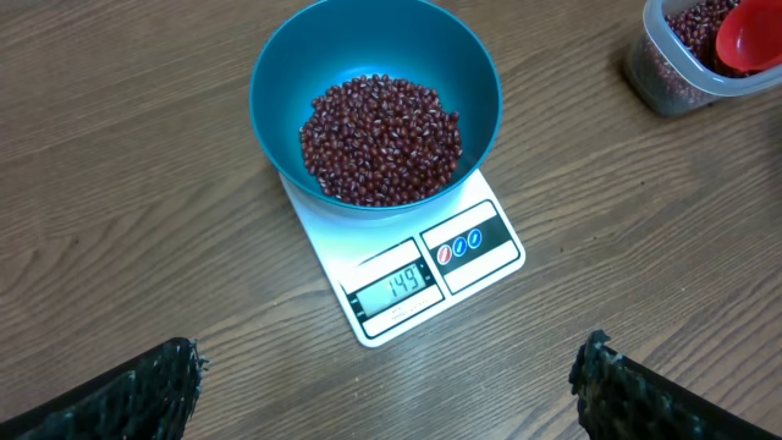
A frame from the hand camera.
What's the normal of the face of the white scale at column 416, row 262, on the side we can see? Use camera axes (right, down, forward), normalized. [0.09, -0.19, -0.98]
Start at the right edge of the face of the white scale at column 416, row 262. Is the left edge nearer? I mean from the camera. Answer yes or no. Yes
